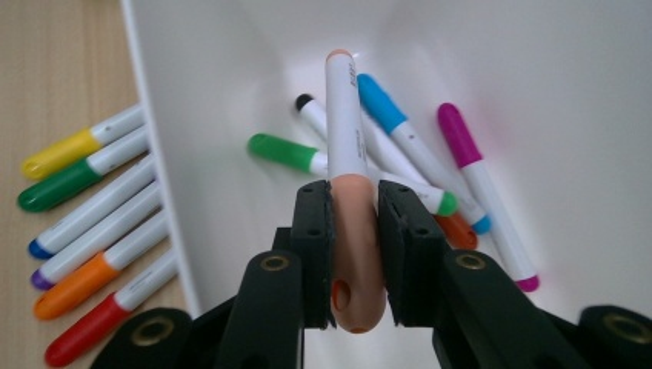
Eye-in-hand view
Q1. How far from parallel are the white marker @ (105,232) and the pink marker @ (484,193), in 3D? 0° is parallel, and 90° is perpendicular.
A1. 72 deg

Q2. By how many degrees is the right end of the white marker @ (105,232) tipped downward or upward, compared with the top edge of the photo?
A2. 36 deg up

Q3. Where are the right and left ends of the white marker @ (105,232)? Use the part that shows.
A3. (163,190) and (33,285)

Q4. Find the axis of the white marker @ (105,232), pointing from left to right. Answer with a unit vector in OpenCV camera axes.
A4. x=0.76, y=-0.62, z=0.20

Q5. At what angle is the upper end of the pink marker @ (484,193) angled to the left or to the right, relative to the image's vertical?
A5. 26 deg left

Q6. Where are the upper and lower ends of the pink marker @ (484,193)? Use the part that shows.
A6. (442,105) and (531,291)

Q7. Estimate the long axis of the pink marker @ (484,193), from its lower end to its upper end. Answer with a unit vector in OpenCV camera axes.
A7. x=-0.38, y=-0.91, z=0.14

